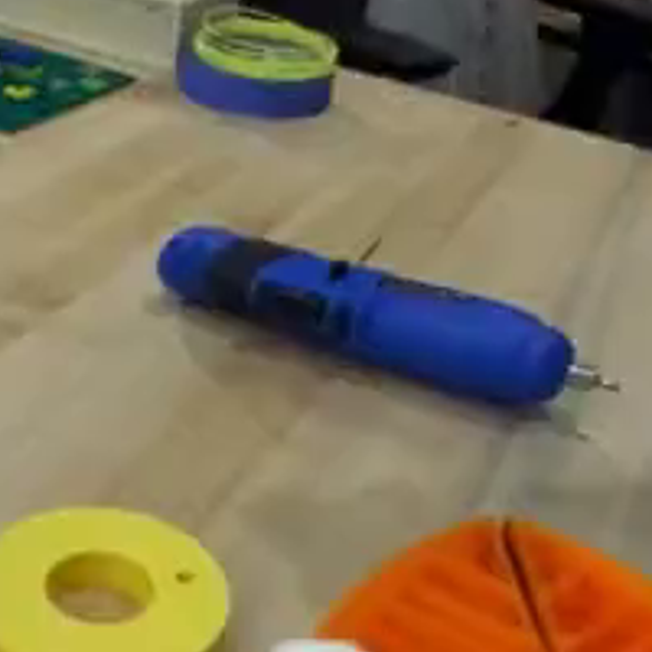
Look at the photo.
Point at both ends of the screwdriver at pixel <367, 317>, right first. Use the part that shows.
<583, 380> and <157, 256>
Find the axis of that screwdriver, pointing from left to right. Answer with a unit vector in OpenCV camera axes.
x=0.92, y=0.28, z=-0.26
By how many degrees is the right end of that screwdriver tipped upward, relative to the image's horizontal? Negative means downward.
-16
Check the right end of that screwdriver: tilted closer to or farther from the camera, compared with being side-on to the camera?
Closer to the camera.
